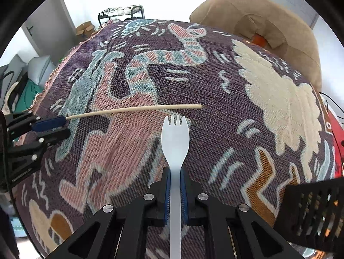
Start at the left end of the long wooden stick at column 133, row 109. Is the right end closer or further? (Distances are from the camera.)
Closer.
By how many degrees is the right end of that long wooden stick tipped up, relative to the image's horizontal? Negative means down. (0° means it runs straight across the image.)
5
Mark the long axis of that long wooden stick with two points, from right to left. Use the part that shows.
column 202, row 106 and column 65, row 118
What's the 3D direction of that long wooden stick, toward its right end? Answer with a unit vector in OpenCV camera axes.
[1.00, -0.03, -0.08]
